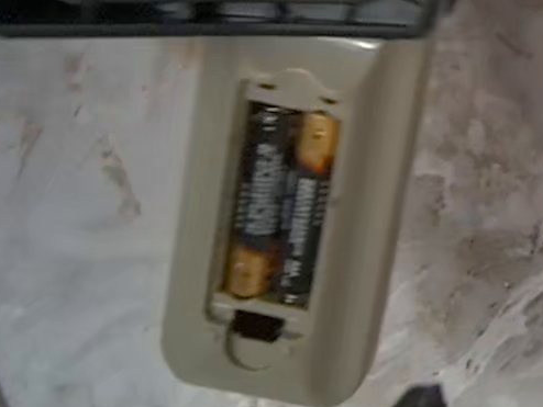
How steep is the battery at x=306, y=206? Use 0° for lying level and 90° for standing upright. 33 degrees
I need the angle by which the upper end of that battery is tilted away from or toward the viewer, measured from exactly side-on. toward by 27 degrees
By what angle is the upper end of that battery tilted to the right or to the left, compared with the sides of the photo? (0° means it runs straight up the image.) right by 9 degrees
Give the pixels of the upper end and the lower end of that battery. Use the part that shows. x=321, y=113 and x=291, y=305
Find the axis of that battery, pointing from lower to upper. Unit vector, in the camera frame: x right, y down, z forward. [0.08, -0.89, -0.44]
